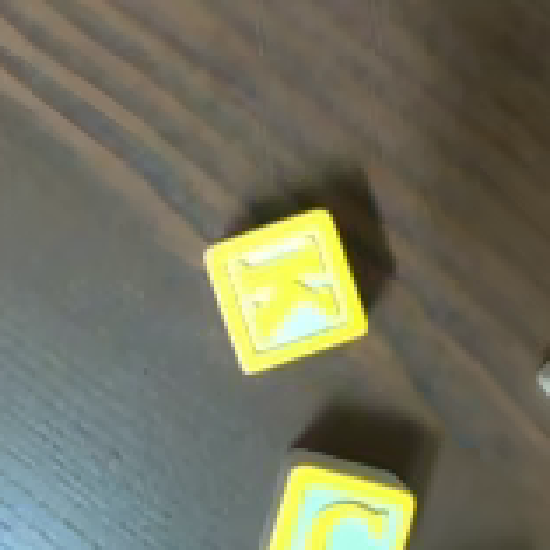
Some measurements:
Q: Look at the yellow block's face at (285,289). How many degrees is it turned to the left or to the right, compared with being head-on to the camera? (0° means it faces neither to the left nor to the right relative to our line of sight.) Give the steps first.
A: Normal (right, down, forward): [0.03, -0.04, -1.00]
Result: 2° right
